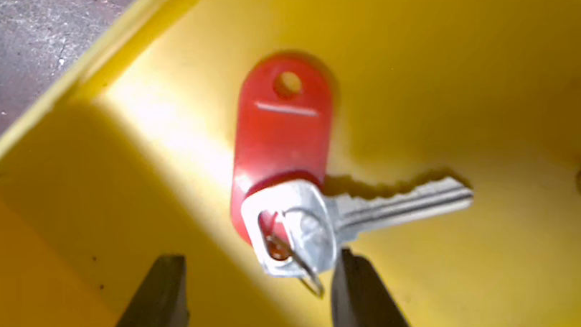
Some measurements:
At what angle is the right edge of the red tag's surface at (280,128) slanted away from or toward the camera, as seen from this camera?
4 deg toward the camera
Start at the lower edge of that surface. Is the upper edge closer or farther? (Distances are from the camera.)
closer
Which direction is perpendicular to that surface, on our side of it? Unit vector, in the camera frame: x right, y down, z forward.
(-0.05, 0.48, -0.87)
